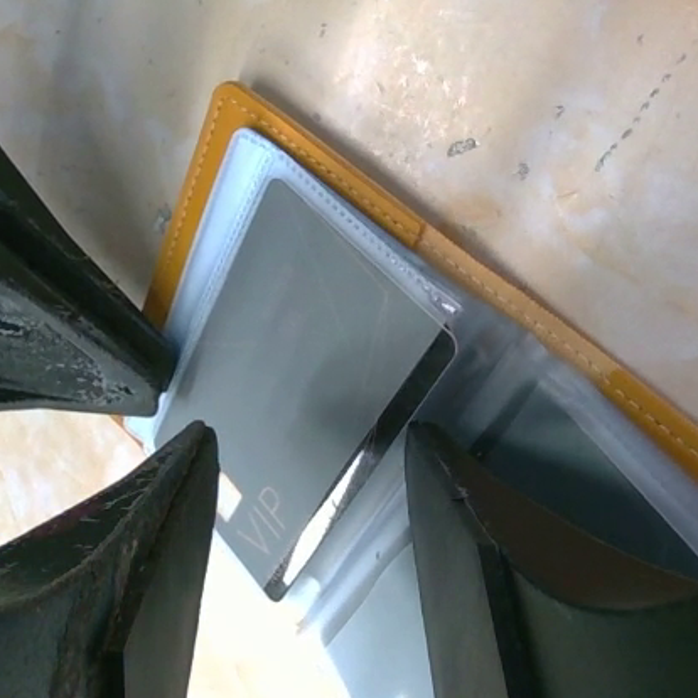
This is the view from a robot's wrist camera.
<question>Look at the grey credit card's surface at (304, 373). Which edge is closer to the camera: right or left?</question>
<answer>right</answer>
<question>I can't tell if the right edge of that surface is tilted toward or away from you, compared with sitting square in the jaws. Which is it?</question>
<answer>toward</answer>
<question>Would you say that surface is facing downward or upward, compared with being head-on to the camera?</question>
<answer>down</answer>
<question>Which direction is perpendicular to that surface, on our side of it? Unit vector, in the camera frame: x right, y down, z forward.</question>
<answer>[-0.57, 0.16, -0.81]</answer>
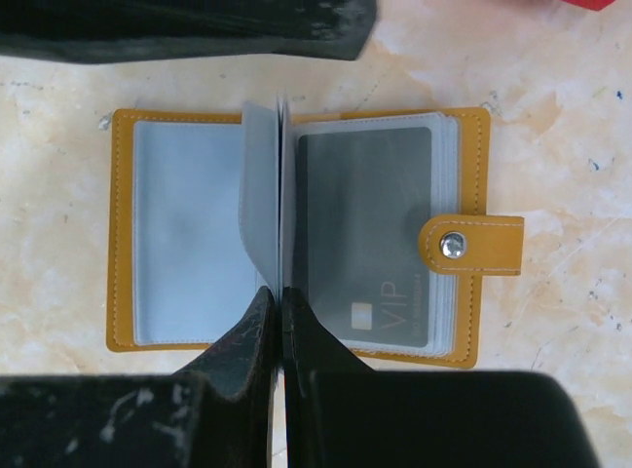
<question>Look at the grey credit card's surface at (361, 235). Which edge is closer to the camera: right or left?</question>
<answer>right</answer>
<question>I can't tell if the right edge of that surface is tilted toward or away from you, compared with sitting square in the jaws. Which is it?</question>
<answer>toward</answer>
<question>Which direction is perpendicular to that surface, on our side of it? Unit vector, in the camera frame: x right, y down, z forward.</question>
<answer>[-0.30, 0.00, -0.96]</answer>
